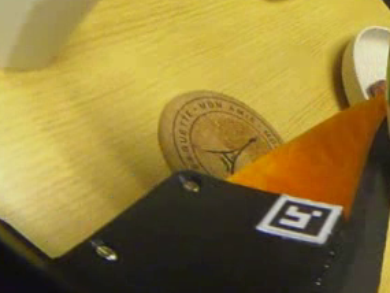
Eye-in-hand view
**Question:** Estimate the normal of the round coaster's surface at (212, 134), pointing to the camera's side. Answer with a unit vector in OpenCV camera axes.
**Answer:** (0.43, -0.42, -0.80)

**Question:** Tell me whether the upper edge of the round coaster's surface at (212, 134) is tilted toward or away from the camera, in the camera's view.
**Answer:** away from the camera

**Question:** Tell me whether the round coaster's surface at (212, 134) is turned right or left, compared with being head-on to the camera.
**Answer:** right

